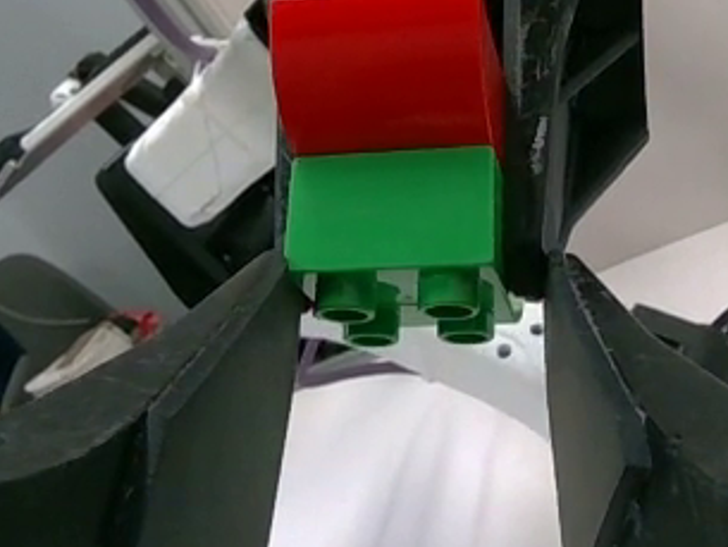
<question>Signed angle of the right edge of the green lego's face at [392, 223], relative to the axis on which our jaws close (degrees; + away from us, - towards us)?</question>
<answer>-8</answer>
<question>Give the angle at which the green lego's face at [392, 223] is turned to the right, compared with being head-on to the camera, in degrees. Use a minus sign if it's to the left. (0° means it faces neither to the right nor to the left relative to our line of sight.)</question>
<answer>-12</answer>
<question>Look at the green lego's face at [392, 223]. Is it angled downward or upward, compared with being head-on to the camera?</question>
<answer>Up</answer>
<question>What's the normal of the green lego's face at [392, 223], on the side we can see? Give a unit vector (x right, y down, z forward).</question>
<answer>(-0.23, -0.24, -0.94)</answer>
